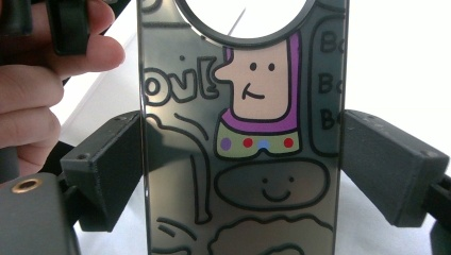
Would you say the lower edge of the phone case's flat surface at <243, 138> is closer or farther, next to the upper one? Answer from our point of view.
Farther.

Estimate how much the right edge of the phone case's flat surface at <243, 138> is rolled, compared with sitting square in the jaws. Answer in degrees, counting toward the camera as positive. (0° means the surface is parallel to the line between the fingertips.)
0

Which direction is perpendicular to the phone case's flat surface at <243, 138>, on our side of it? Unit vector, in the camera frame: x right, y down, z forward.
(0.01, 0.11, -0.99)

